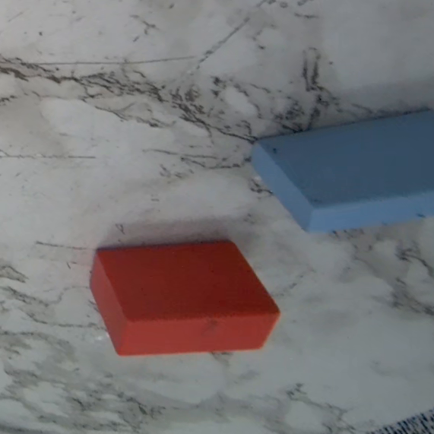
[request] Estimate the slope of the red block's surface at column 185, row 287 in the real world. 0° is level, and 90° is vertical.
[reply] 88 degrees.
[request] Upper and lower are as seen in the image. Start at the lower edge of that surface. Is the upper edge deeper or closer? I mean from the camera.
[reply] Deeper.
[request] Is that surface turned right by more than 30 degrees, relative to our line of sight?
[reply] No.
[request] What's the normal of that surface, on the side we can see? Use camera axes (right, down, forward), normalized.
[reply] (0.28, -0.57, -0.77)
